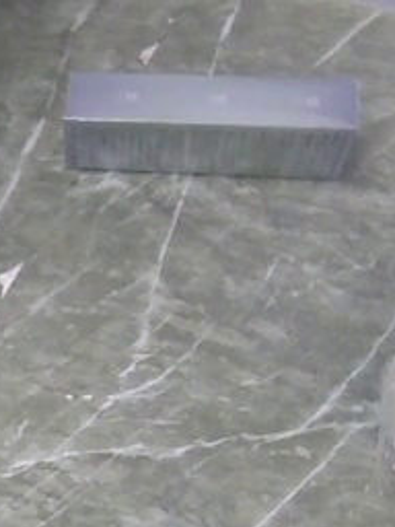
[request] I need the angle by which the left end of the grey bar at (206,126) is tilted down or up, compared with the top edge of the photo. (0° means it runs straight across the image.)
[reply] Up by 1°
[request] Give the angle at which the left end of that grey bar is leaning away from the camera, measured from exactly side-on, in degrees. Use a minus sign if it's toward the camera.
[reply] -2
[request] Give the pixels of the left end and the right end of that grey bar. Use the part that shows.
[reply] (64,122) and (358,130)
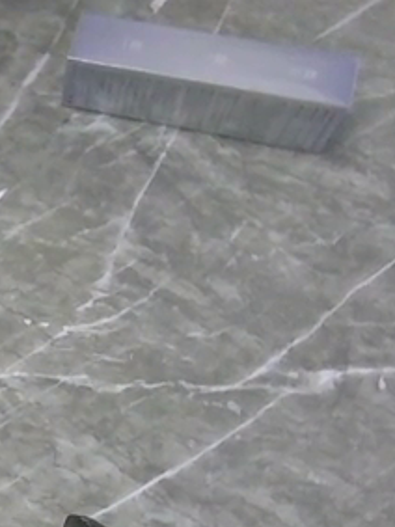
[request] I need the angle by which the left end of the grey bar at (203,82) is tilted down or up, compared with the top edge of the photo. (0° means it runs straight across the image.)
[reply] Up by 11°
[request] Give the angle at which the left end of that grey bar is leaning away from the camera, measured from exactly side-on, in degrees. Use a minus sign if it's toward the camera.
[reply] -2
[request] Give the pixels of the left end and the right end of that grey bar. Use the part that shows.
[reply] (69,56) and (350,110)
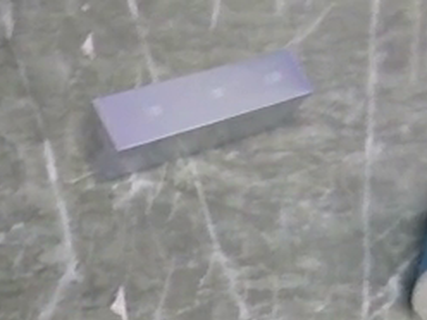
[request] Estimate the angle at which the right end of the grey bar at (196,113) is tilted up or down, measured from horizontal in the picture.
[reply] Up by 17°
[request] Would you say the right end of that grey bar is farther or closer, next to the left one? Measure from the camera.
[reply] Farther
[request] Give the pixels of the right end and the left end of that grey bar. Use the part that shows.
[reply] (310,79) and (89,145)
